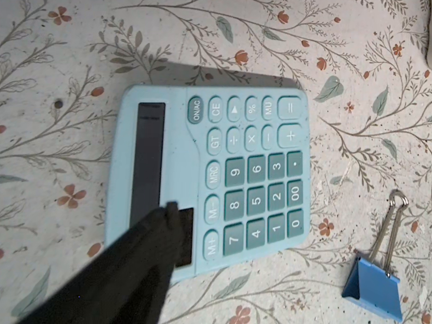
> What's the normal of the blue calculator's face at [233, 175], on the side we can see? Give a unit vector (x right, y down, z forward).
x=0.24, y=0.11, z=-0.96
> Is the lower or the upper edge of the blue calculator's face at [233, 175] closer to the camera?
The upper edge
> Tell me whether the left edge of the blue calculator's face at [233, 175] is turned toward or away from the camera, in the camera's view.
Toward the camera
